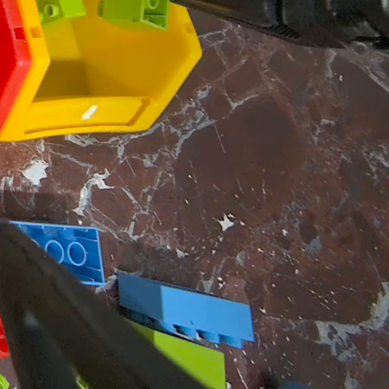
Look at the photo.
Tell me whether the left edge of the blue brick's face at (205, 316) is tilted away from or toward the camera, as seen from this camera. Toward the camera
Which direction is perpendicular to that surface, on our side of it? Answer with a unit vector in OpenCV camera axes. x=0.78, y=-0.02, z=-0.63
